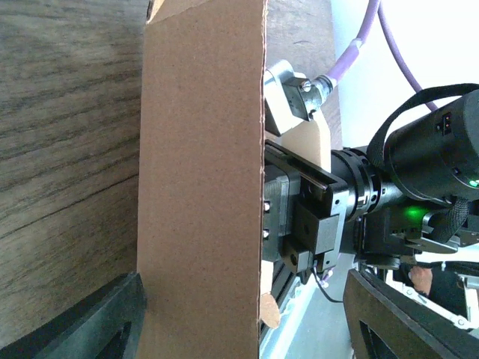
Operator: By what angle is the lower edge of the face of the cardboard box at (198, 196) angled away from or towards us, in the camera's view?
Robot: 5 deg away from us
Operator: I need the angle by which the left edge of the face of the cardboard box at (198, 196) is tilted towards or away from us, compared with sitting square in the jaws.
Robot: 30 deg away from us
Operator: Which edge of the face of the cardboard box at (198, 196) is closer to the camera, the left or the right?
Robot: the right edge
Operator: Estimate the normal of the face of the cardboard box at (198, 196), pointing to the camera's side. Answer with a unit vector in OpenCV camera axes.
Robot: [-0.52, 0.02, -0.85]
